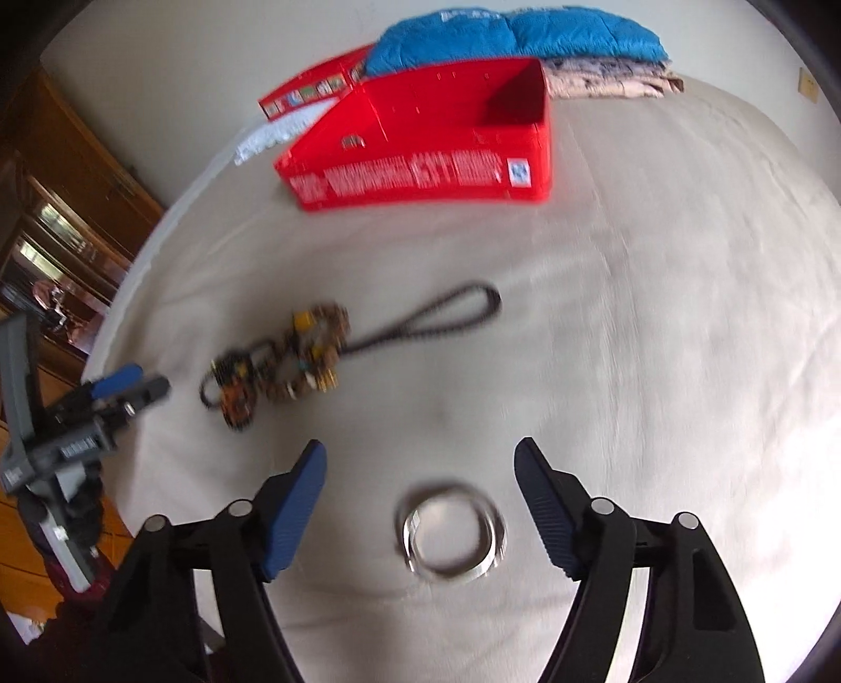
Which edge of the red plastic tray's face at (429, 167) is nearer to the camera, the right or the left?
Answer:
The right edge
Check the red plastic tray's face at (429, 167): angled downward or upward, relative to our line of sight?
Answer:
Downward
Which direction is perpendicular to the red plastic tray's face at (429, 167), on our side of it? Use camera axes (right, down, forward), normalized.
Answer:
[-0.27, 0.88, -0.40]
